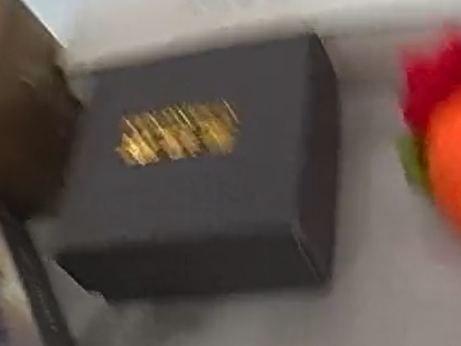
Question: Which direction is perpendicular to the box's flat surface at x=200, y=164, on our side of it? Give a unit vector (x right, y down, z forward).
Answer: x=-0.33, y=-0.61, z=-0.71

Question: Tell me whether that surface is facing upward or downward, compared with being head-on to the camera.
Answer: up

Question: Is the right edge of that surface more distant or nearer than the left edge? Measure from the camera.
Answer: nearer

